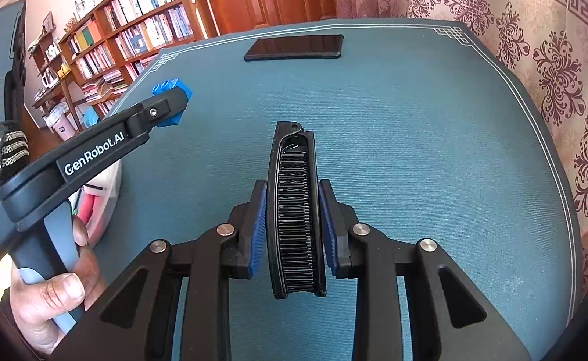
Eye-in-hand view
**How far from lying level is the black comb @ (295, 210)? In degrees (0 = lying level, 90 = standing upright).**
4°

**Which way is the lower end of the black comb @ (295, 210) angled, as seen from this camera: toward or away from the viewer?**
toward the viewer

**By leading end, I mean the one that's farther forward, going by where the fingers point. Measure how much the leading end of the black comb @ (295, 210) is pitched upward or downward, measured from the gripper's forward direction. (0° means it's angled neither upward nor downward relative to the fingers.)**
upward by 35°

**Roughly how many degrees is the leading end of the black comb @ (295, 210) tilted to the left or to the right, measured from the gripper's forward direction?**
0°

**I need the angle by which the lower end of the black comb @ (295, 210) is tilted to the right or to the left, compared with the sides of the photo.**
to the right by 1°

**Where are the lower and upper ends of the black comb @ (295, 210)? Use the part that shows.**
(297, 298) and (294, 120)

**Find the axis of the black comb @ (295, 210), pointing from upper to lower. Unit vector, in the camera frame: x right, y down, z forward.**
(0.01, 0.89, -0.46)

